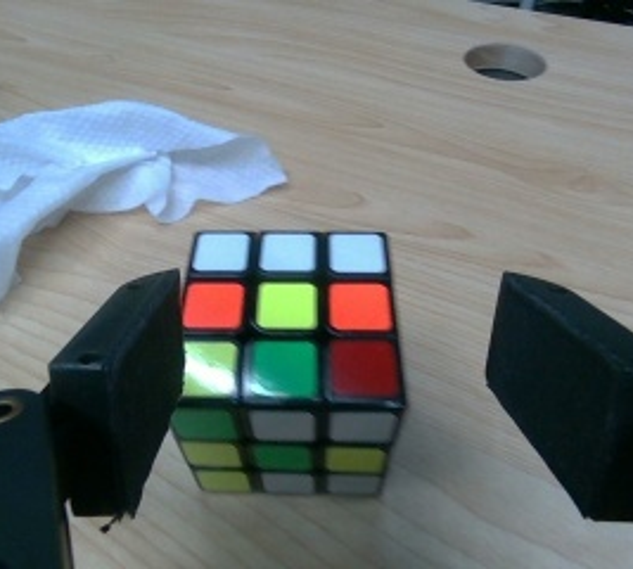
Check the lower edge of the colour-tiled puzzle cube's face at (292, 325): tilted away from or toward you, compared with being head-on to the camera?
Toward me.
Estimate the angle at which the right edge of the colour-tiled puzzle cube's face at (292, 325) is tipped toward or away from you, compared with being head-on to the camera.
3° toward me.
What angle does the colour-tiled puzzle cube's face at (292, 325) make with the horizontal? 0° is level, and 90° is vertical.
1°.
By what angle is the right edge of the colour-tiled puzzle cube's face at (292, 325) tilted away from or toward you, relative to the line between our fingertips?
3° toward me.
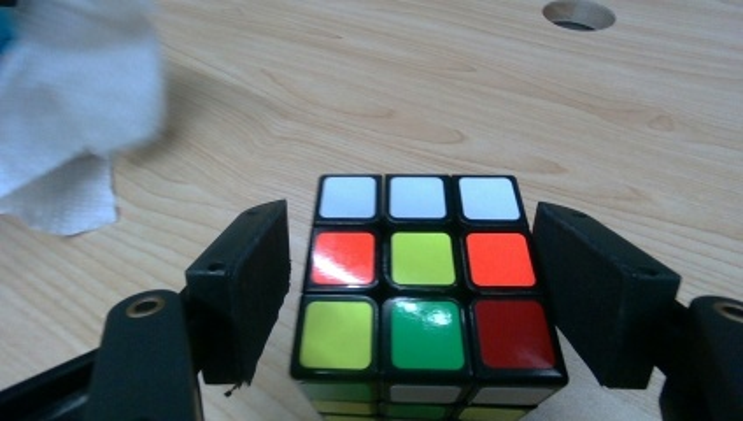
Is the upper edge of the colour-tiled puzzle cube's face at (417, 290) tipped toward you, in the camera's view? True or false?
False.
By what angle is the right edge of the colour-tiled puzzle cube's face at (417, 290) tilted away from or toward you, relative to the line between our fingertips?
4° toward me.
